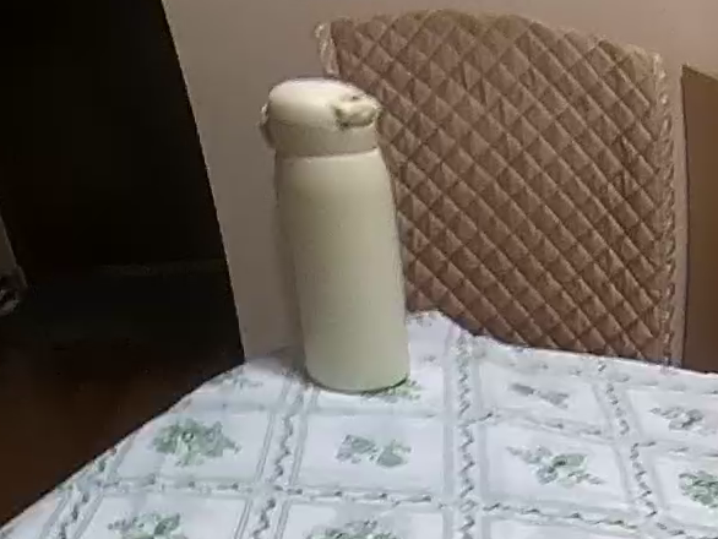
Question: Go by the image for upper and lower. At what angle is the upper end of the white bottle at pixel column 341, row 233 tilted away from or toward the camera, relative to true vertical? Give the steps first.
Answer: Ends: upper column 314, row 78; lower column 358, row 391
Axis, lower to upper (right, down, forward): [-0.06, -0.95, -0.31]
Up: [-0.06, -0.95, -0.31]
Result: 0 deg

